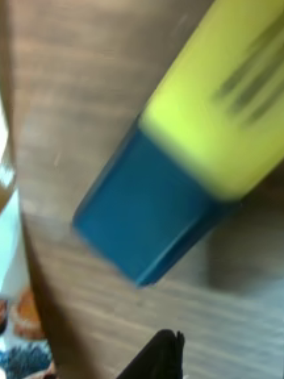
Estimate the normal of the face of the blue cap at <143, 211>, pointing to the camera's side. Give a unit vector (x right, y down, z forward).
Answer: (-0.56, 0.40, -0.73)
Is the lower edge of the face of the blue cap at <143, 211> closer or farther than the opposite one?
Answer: farther
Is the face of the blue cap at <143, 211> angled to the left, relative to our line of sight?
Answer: yes
